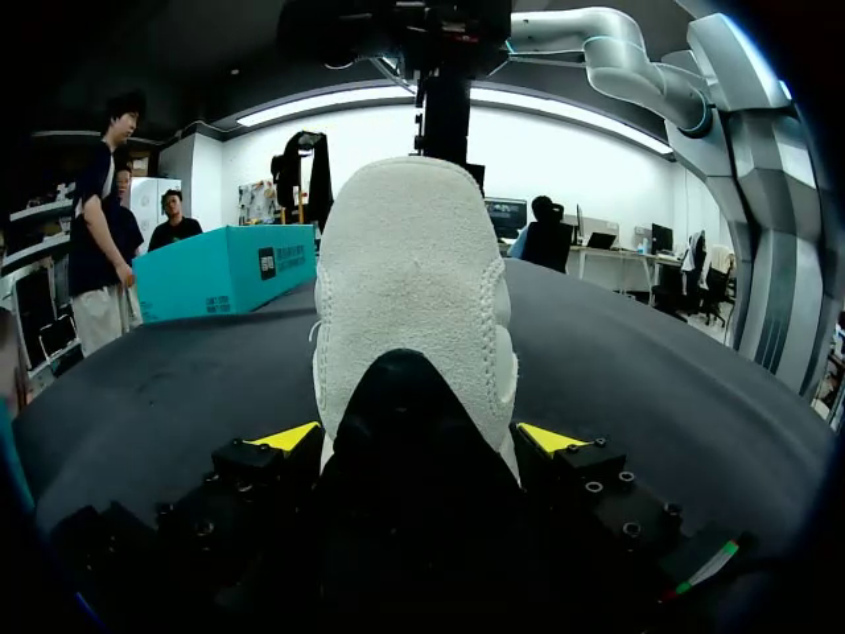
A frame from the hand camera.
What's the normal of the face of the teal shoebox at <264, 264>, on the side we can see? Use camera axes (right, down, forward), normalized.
[1.00, -0.06, -0.01]
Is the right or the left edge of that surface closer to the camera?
the left edge
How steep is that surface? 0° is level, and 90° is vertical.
88 degrees
